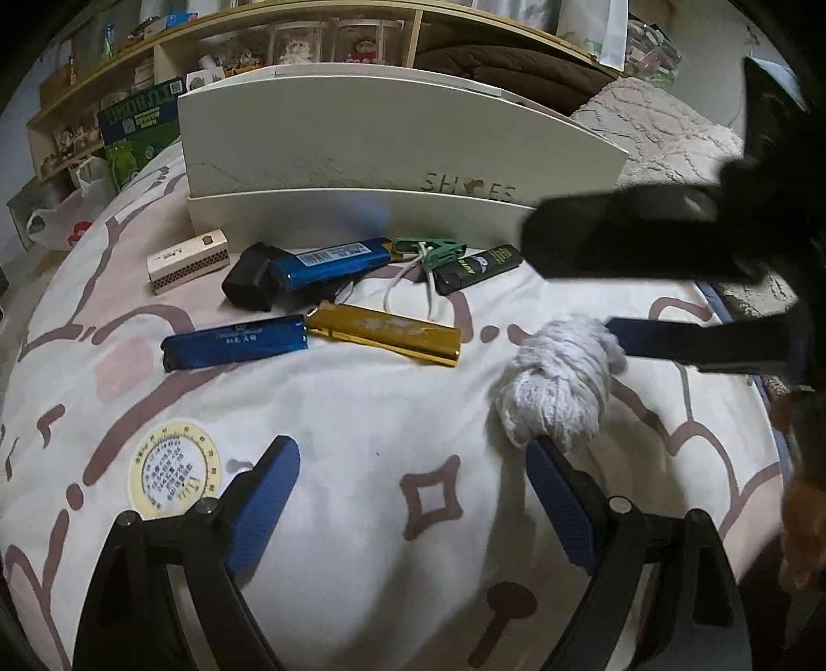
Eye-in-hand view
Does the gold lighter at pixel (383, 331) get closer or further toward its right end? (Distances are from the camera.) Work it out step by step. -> Ends: right (460, 349); left (306, 314)
Axis, left to right (right, down, forward): [0.97, 0.23, -0.09]
Result: closer
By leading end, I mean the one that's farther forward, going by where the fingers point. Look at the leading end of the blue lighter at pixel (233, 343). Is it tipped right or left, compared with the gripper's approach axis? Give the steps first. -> Ends: right (306, 331); left (162, 357)
Axis, left to right (right, down, forward): [0.93, -0.14, 0.33]
Fingers: [-0.02, -0.21, 0.98]
Result: right
